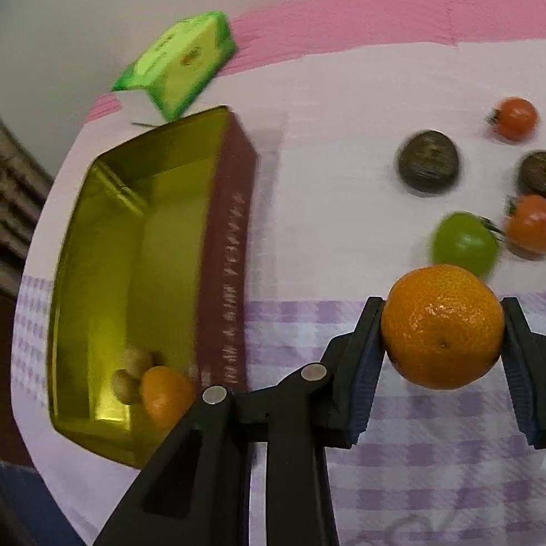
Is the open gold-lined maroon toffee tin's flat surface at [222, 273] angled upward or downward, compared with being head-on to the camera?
up
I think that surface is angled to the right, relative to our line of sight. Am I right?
yes
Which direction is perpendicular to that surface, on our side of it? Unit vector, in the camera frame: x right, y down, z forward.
x=0.91, y=-0.14, z=-0.40
